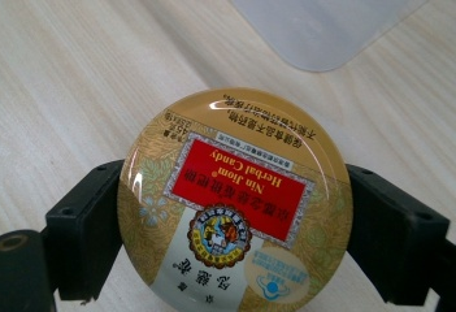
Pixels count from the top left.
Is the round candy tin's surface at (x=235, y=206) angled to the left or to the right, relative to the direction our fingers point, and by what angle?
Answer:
2° left.
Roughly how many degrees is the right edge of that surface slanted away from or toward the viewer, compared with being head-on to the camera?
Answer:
6° away.
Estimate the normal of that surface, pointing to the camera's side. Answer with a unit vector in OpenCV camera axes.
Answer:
(0.07, -0.08, -0.99)
